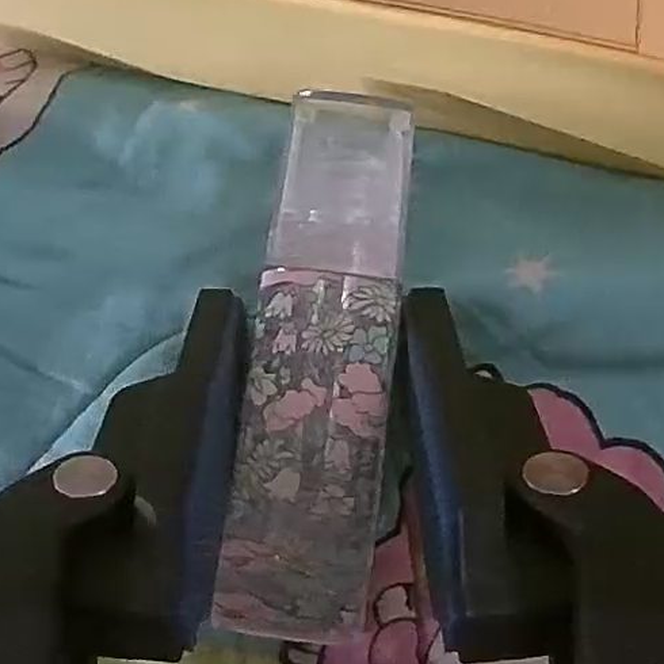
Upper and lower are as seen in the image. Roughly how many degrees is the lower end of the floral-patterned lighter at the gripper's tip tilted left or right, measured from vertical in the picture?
7 degrees left
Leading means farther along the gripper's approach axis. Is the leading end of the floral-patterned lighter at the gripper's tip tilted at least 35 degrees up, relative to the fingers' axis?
yes
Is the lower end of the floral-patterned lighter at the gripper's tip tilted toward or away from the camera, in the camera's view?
toward the camera
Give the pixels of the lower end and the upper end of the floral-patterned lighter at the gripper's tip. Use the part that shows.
<284, 640> and <352, 95>
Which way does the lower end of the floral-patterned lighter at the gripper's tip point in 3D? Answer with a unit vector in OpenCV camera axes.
[-0.11, 0.96, -0.26]
